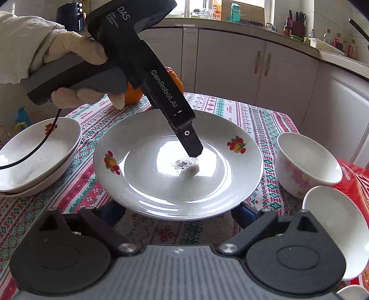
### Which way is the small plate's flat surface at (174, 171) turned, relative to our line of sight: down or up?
up

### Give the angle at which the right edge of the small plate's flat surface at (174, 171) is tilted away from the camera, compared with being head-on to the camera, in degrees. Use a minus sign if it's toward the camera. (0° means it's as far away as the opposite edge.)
2

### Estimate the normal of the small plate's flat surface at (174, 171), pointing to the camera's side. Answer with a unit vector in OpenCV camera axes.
x=0.07, y=-0.72, z=-0.69

